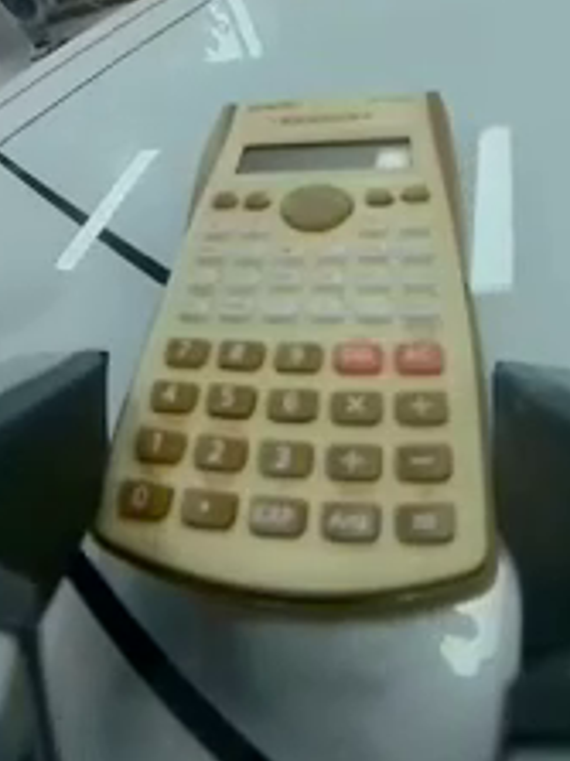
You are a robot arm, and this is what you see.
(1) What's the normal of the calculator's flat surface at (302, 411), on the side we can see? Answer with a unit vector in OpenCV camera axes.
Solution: (-0.22, -0.42, -0.88)
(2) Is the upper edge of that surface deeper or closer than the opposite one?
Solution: Deeper.
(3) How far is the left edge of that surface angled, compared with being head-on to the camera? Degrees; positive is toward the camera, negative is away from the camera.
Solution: -12
